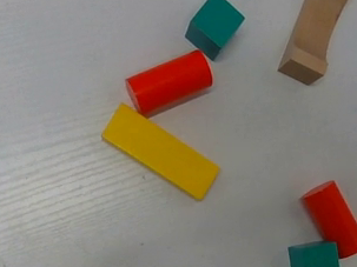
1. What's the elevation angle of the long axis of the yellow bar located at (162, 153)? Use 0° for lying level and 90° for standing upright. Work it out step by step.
Ends: left (111, 119); right (211, 185)
Axis, right to left (right, down, forward): (-0.84, -0.54, -0.01)
Up: (0.14, -0.18, -0.97)
Result: 0 deg
